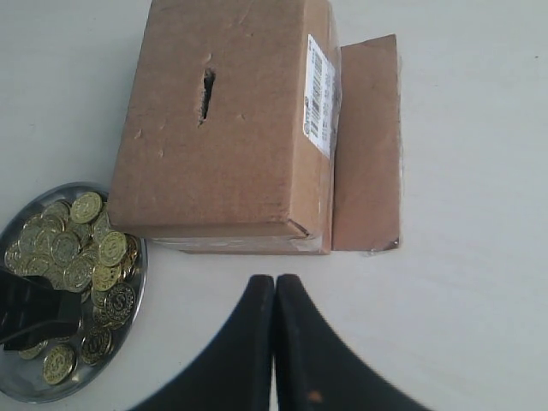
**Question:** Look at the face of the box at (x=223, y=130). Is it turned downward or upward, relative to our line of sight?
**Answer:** upward

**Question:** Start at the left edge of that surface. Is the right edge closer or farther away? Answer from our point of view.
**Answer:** closer

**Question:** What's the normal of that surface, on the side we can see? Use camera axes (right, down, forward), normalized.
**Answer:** x=-0.35, y=-0.31, z=-0.89

